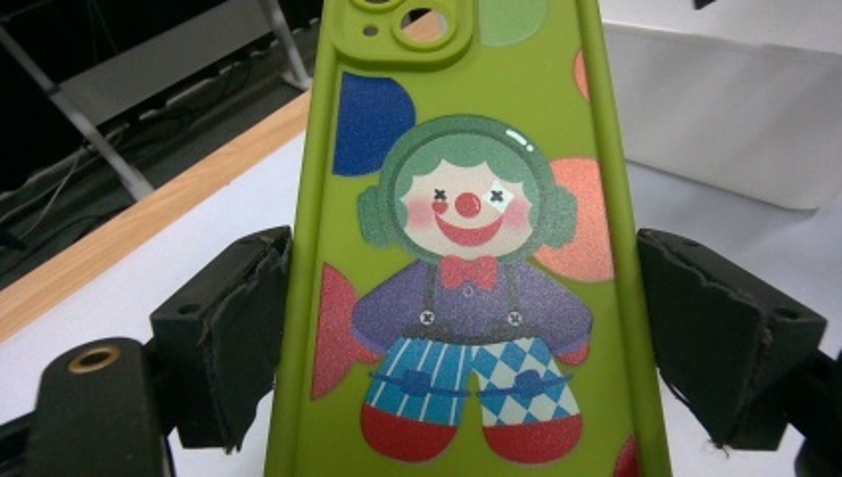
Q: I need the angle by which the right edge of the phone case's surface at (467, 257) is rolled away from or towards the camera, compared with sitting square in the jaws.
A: 1 degree away from the camera
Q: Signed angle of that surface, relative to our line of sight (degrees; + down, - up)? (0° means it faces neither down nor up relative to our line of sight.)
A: -16
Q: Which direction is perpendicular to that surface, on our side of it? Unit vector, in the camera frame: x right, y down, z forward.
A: x=0.01, y=-0.32, z=-0.95
